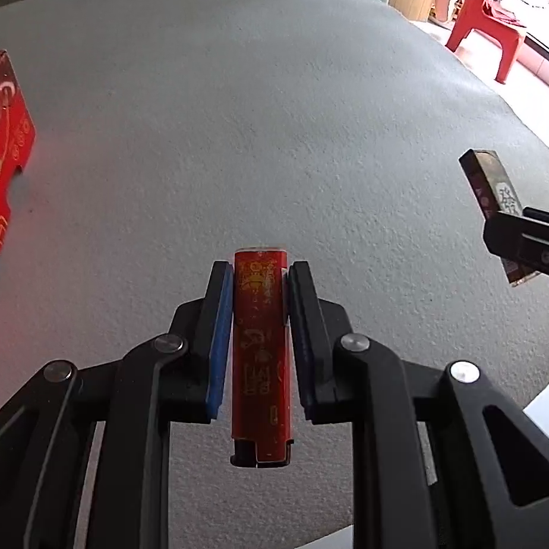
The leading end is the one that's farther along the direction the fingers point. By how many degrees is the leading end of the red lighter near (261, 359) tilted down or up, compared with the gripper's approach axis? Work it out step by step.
Ends: upper (260, 249); lower (262, 467)
Axis, lower to upper (right, down, forward): (-0.03, -0.95, 0.31)
Fingers: (-0.05, -0.50, 0.87)
Result: Up by 42°

